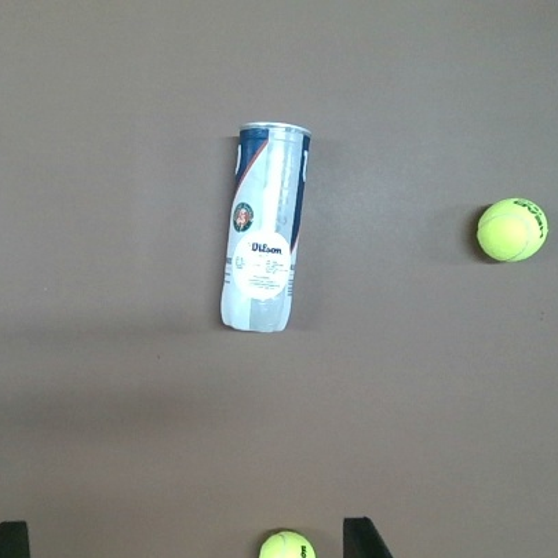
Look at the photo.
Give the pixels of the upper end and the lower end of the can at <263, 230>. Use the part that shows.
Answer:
<276, 123> and <251, 331>
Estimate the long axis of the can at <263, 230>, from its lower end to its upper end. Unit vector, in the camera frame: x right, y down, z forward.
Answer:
(0.12, -0.99, -0.05)
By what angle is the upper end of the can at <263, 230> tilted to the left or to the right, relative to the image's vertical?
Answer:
right by 7 deg
